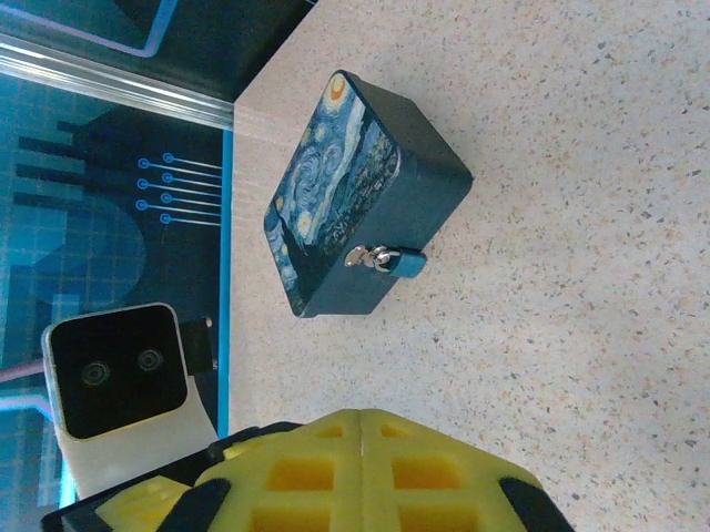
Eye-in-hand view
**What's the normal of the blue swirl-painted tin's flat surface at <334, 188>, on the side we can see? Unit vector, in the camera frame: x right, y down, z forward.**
[-0.80, -0.06, -0.59]

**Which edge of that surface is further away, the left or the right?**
left

